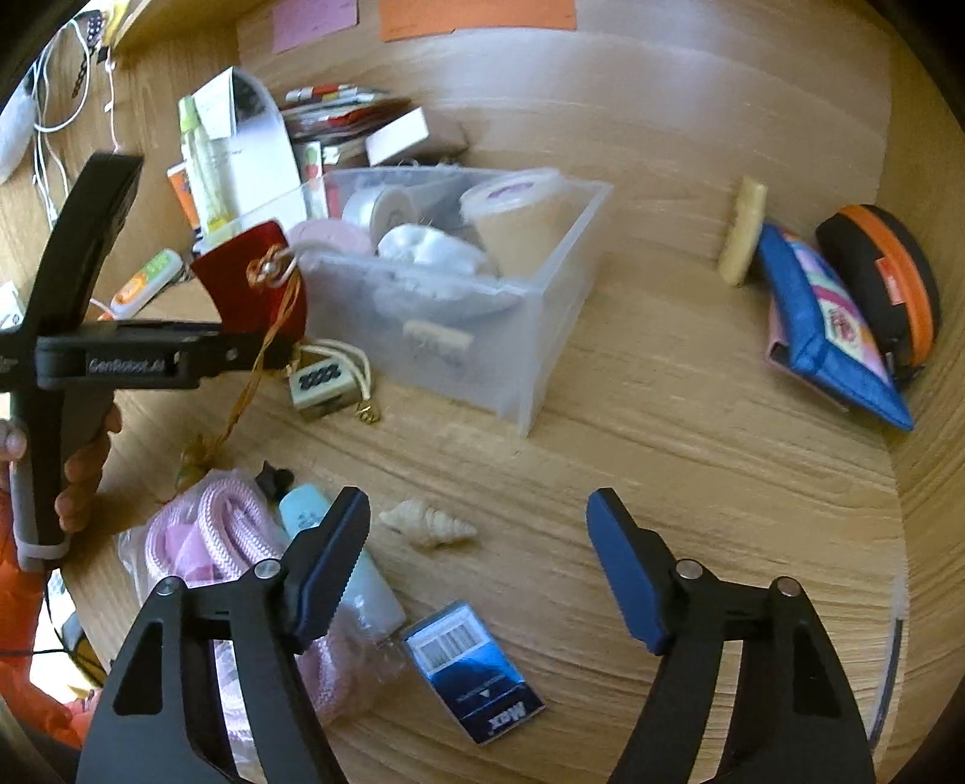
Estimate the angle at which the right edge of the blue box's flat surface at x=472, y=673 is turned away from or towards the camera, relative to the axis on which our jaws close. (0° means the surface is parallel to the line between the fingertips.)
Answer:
0 deg
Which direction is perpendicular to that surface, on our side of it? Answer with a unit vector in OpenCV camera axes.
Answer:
[0.01, -0.70, -0.71]
